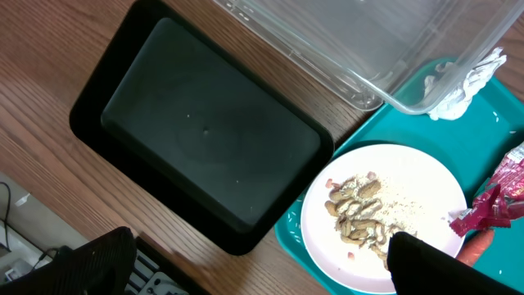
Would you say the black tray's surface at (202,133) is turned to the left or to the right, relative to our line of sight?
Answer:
left
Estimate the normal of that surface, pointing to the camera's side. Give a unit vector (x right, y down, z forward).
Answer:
x=-0.10, y=0.15, z=-0.98
